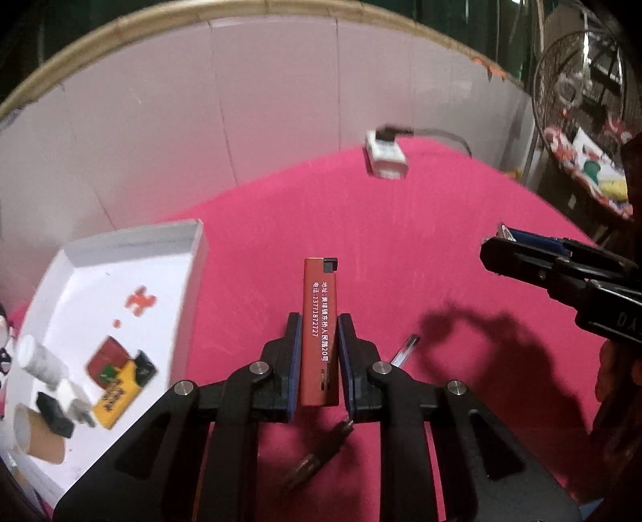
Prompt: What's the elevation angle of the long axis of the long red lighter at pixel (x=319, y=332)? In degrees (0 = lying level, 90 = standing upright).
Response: 10°

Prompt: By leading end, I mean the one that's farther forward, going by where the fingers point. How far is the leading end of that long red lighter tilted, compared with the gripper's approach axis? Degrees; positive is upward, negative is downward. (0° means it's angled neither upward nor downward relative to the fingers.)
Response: 43

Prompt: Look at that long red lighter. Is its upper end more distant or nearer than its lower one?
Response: More distant

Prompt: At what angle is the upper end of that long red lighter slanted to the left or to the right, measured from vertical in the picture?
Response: 1° to the right

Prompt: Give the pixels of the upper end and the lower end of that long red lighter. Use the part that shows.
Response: (x=320, y=257) and (x=318, y=407)

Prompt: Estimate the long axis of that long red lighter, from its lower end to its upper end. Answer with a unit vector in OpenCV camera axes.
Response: [0.01, -0.84, 0.54]

